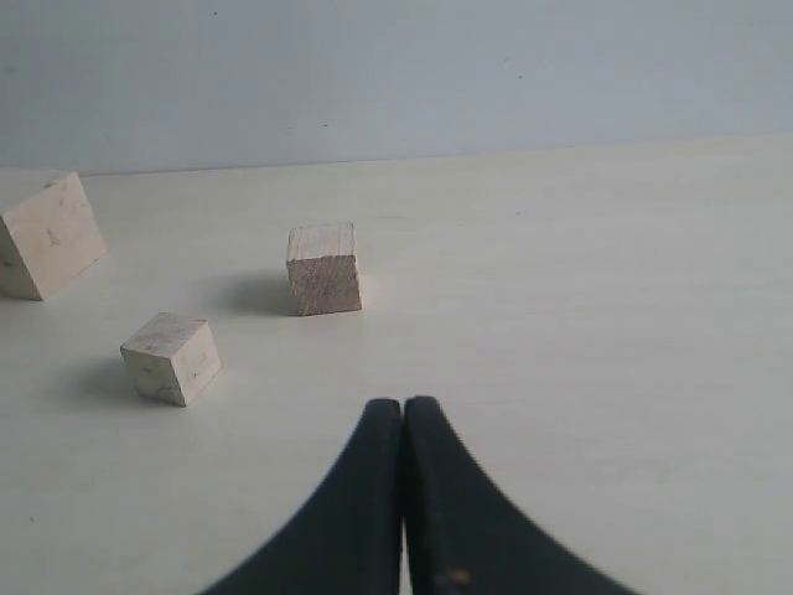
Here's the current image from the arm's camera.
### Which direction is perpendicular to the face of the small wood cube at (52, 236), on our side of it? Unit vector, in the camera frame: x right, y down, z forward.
[0.95, 0.17, -0.26]

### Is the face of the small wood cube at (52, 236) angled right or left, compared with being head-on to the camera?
Right.

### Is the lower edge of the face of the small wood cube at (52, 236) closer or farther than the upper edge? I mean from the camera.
Farther.

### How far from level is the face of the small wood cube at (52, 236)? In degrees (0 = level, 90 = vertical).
87°.

